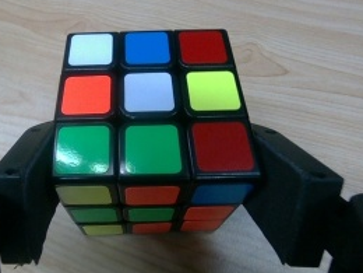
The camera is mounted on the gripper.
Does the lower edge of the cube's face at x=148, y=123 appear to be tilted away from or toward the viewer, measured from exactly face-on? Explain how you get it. Normal (right, down, forward): x=0.13, y=-0.48, z=-0.87
Result: toward the viewer
